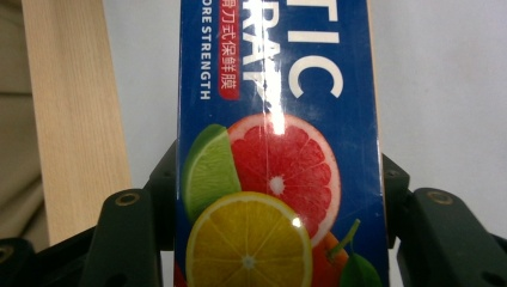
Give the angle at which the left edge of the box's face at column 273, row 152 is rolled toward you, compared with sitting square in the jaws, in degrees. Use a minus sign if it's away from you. 0
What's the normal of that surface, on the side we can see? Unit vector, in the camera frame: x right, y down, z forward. x=0.01, y=-0.15, z=-0.99
